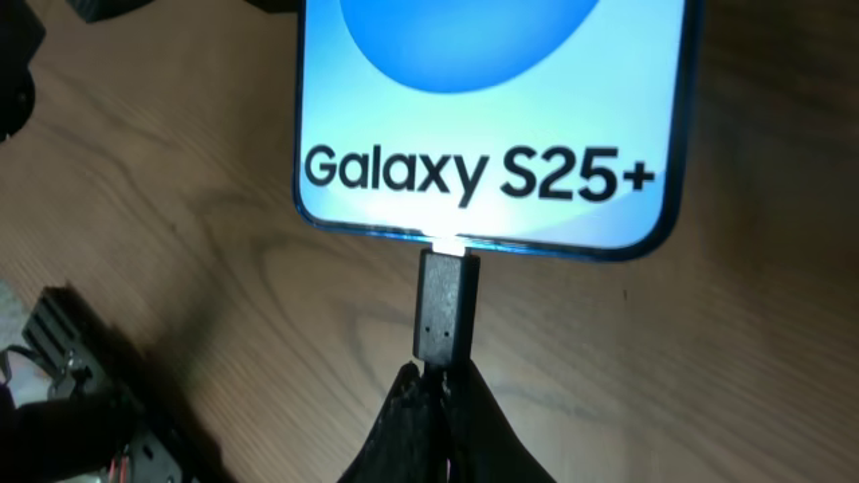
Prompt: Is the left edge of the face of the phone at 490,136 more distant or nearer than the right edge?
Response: more distant

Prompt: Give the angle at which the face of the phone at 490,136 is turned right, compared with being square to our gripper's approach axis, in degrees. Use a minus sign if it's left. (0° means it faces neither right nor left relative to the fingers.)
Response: -24

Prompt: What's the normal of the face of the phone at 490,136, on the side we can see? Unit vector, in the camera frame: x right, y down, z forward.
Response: x=-0.38, y=0.08, z=-0.92

